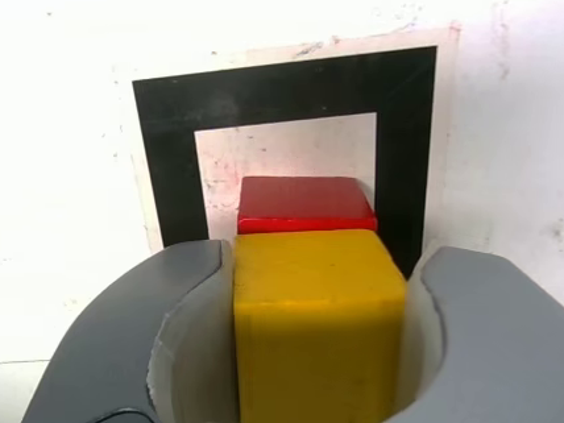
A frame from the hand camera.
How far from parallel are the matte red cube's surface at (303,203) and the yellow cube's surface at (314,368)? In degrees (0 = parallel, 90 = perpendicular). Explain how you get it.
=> Normal (right, down, forward): (0.02, -0.93, -0.37)
Other normal: (0.04, 0.27, -0.96)
Result: 84°.
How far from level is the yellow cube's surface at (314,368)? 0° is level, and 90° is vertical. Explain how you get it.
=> Normal (right, down, forward): (0.04, 0.27, -0.96)
Up: (0.04, 0.36, -0.93)
Result: 5°.
